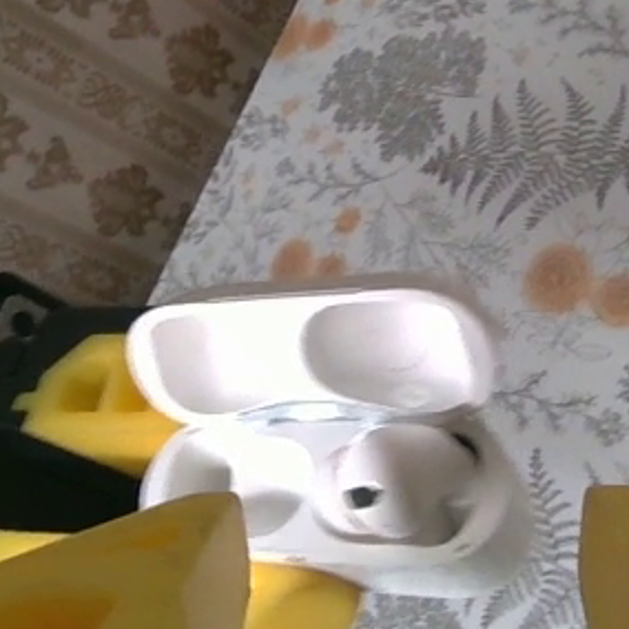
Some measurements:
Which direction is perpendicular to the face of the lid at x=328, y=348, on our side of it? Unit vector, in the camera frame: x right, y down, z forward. [-0.40, 0.45, -0.80]
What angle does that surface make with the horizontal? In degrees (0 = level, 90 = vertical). 48 degrees
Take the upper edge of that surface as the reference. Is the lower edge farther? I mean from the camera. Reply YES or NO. YES
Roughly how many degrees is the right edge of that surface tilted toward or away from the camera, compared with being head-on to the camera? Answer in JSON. {"direction": "toward", "degrees": 26}
